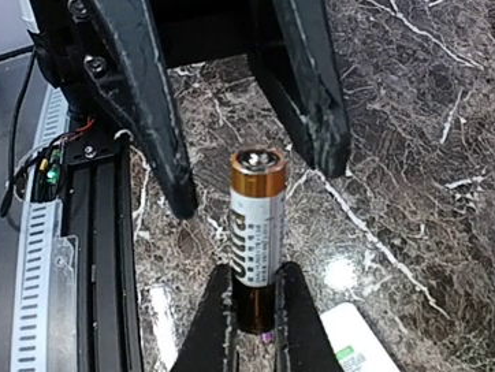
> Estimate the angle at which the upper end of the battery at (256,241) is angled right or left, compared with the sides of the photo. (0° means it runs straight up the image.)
right by 2°
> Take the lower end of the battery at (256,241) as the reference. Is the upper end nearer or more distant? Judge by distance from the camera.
nearer
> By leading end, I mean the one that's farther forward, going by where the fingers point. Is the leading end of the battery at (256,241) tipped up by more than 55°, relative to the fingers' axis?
yes
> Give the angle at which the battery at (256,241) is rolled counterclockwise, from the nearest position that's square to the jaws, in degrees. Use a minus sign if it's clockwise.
-2
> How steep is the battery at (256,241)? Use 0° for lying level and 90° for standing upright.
62°
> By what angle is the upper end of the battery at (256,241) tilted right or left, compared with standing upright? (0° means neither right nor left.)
right by 18°
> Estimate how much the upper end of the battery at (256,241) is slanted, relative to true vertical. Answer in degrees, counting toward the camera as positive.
-23
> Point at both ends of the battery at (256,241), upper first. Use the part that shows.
(259,150) and (252,333)
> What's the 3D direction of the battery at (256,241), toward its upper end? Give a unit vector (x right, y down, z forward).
[0.02, -0.89, -0.45]
